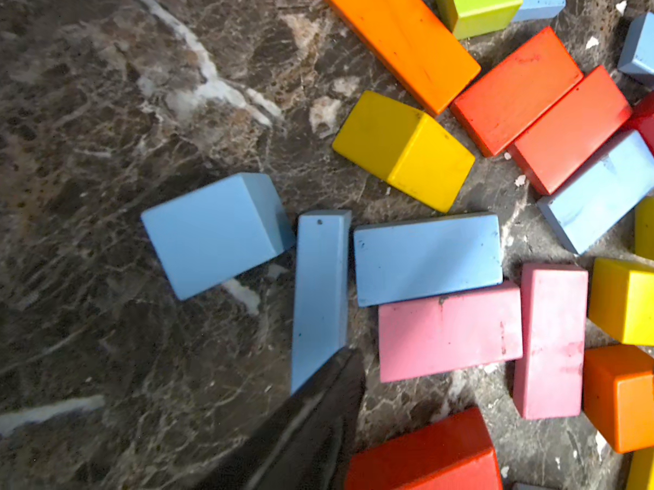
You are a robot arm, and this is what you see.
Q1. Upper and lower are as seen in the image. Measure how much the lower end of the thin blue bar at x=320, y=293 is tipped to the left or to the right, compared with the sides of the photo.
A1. 3 deg left

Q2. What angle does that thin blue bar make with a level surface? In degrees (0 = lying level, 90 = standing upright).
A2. 0 deg

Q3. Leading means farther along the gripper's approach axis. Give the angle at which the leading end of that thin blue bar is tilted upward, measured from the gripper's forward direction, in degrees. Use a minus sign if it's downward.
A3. 59

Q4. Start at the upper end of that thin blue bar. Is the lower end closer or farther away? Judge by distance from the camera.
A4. farther away

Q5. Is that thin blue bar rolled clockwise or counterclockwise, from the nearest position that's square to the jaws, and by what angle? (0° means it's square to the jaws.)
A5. 2 deg CW

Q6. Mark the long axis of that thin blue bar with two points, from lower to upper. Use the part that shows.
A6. x=315, y=388 and x=325, y=210

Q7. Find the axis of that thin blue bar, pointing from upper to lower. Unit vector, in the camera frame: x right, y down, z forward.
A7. [-0.01, 0.99, 0.15]

